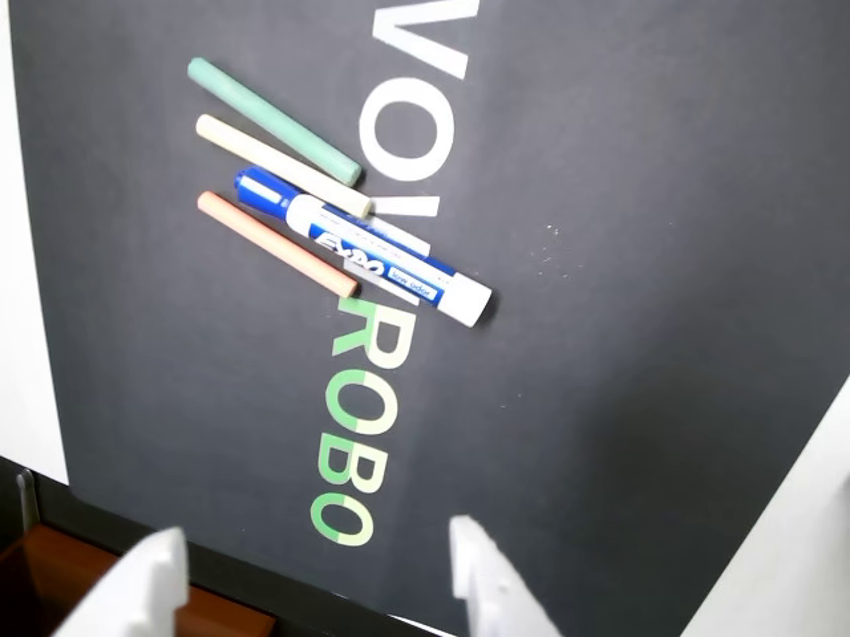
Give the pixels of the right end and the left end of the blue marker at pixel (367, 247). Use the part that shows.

(483, 309) and (237, 176)

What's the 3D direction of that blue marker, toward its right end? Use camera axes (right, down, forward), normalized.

[0.88, 0.48, -0.05]

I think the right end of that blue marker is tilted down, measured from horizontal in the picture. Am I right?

yes

